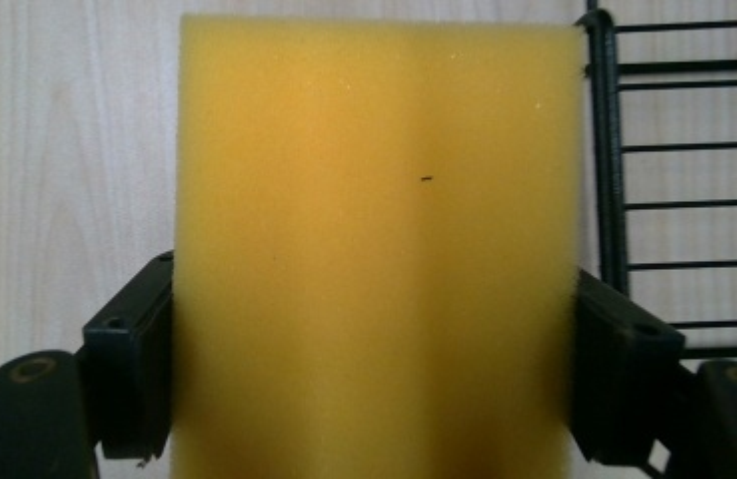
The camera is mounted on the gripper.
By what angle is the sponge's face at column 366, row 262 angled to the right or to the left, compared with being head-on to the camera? 8 degrees right
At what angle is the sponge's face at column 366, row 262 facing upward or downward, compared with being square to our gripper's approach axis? 13 degrees up
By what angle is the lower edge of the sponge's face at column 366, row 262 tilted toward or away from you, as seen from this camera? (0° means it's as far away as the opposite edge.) 8 degrees away
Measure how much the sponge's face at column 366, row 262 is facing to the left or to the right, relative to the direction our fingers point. 1 degree right
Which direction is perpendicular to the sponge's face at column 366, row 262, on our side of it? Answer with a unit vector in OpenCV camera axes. [0.15, 0.08, -0.99]
